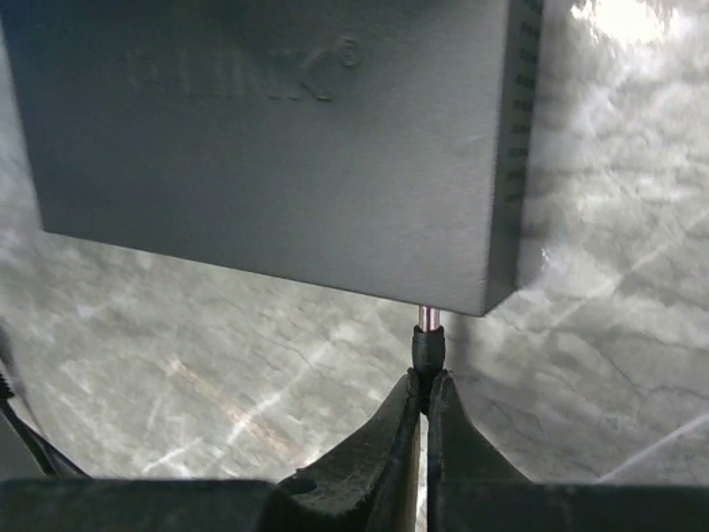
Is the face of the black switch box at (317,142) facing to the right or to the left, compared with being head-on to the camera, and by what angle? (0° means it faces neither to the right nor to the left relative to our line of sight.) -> 37 degrees to the left.
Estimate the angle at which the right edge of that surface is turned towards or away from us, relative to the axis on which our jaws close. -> 23 degrees towards us.
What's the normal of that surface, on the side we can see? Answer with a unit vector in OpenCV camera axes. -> (-0.54, 0.20, -0.81)
